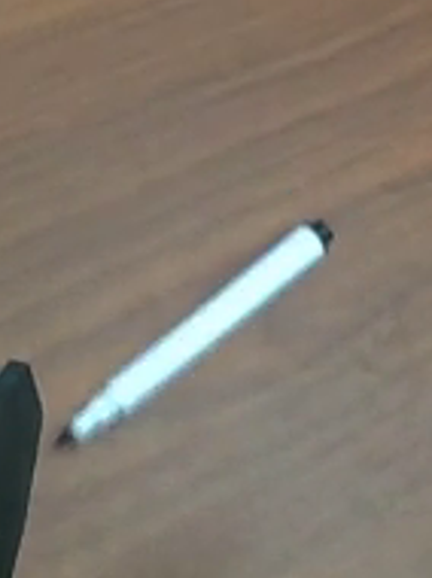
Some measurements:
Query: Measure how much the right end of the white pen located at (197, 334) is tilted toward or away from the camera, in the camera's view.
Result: away by 13°
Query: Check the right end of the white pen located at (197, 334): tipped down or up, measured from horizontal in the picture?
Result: up
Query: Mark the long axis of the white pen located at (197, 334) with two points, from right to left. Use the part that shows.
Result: (329, 228) and (59, 445)
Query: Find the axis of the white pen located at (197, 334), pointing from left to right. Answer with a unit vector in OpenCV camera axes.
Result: (0.76, -0.60, 0.26)
